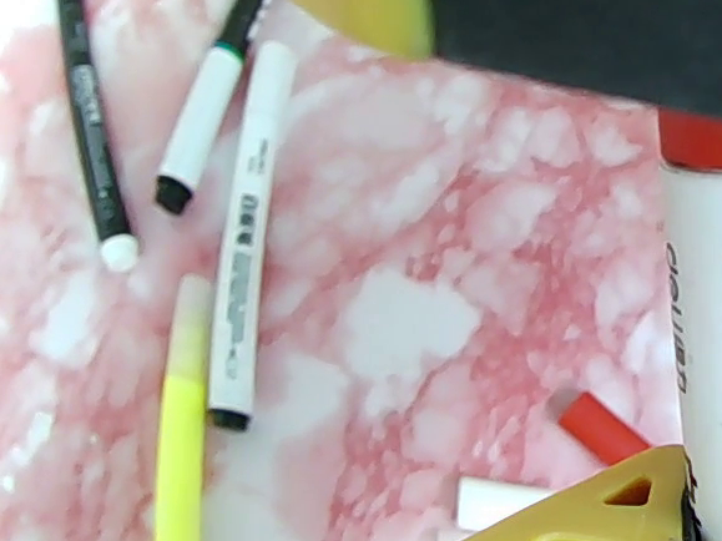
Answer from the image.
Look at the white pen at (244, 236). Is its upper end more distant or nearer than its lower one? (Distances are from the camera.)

more distant

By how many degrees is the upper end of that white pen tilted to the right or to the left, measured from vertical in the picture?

right by 7°

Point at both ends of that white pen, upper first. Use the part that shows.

(279, 42) and (230, 429)

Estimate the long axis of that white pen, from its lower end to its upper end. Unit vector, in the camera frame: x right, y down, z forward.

(0.09, -0.93, 0.36)

